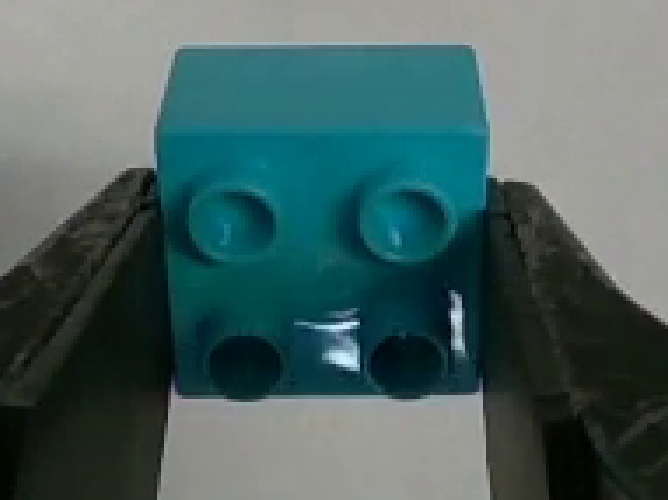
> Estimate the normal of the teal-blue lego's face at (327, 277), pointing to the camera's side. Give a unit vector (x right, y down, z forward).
[-0.02, 0.51, -0.86]
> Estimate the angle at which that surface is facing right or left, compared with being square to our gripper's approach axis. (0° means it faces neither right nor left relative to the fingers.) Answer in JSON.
{"direction": "right", "degrees": 1}
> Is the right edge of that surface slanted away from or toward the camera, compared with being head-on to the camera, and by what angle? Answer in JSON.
{"direction": "toward", "degrees": 1}
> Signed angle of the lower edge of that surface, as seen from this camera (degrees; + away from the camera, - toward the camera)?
32
